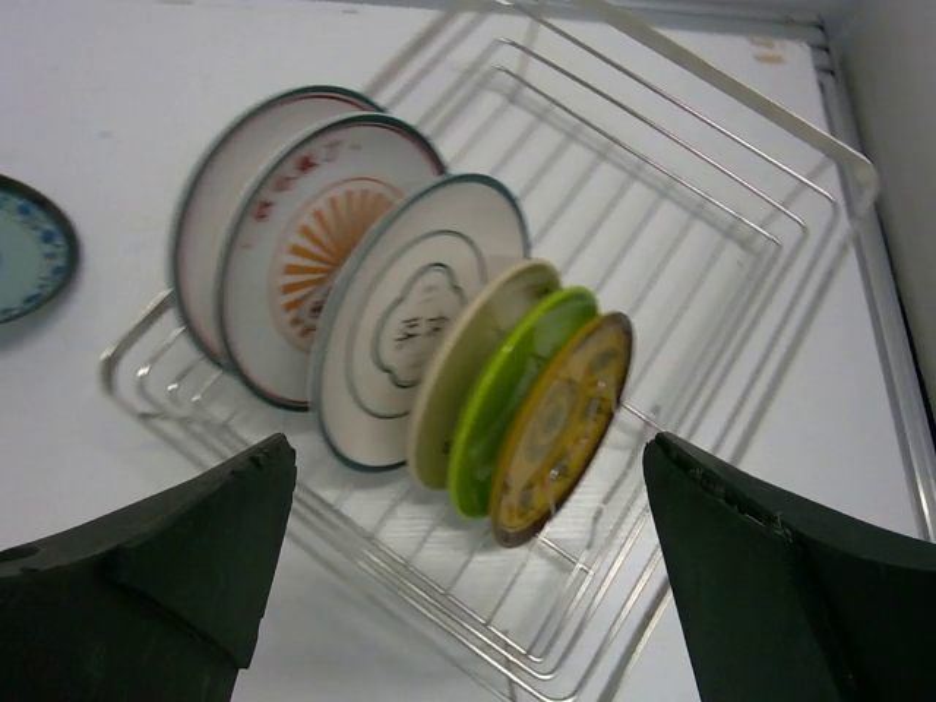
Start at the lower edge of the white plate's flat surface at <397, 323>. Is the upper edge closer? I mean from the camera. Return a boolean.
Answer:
true
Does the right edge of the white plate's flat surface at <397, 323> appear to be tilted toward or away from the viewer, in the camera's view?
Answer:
away from the viewer
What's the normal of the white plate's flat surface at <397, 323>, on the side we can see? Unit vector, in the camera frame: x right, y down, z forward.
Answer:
[0.78, 0.37, -0.51]
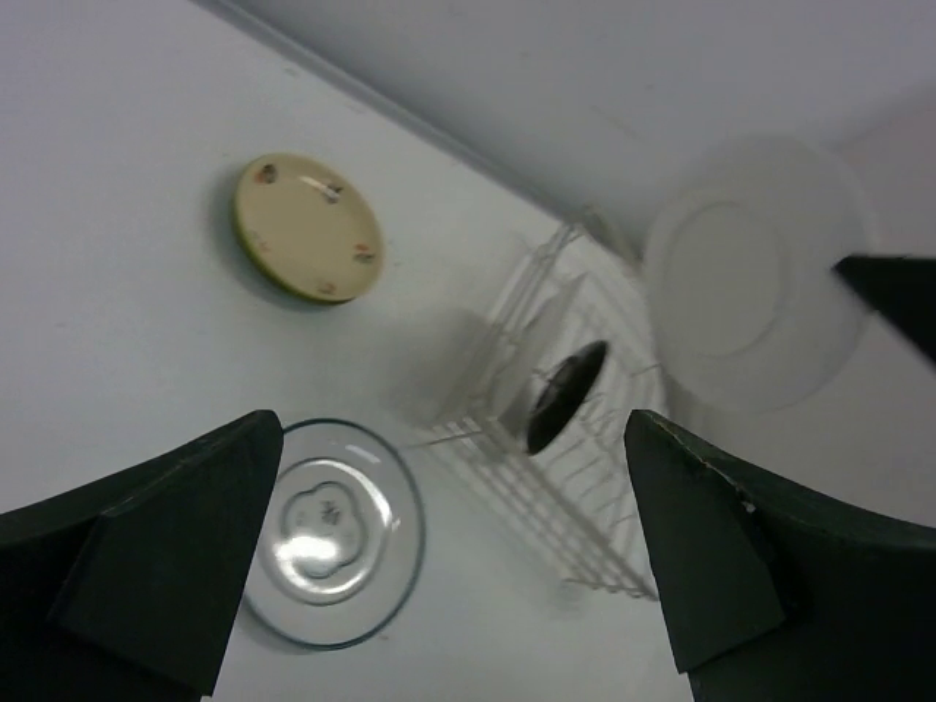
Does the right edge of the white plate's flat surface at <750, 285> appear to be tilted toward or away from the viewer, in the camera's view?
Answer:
toward the viewer
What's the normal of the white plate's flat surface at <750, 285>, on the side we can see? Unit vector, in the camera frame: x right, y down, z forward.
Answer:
[-0.77, 0.03, -0.64]
